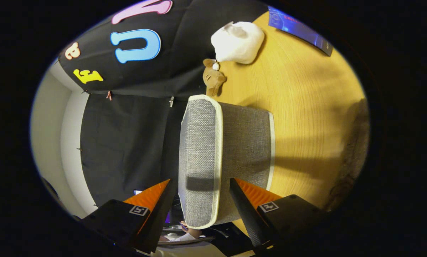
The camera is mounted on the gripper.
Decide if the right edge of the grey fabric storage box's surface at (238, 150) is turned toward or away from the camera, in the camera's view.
Away.
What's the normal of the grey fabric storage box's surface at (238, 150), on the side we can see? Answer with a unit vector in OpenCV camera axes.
(0.43, -0.16, -0.89)
